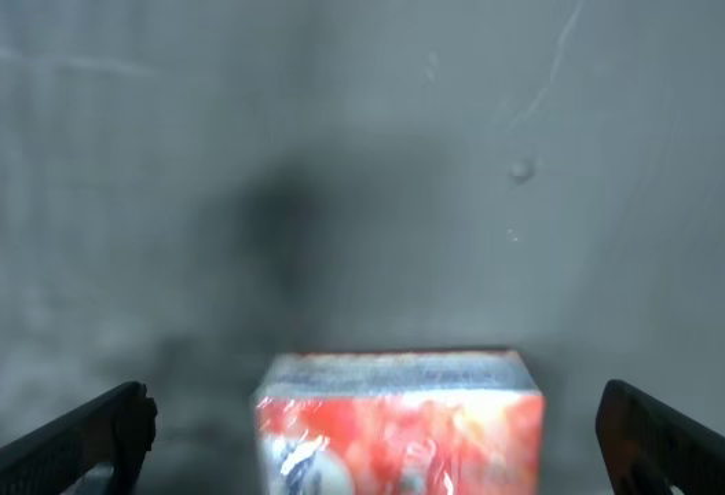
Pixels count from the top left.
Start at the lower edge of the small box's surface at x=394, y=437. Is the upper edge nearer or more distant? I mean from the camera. Nearer
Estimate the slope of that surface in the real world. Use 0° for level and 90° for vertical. 4°
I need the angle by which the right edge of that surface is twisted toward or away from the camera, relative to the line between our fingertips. 0°
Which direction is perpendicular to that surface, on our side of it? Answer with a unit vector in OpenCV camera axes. x=-0.03, y=0.17, z=-0.99
